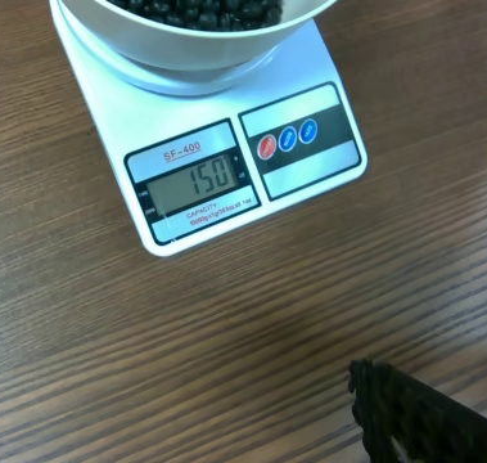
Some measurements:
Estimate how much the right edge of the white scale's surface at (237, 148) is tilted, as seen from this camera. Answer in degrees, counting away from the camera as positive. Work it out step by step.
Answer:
Normal (right, down, forward): x=0.34, y=-0.01, z=-0.94
Result: 19
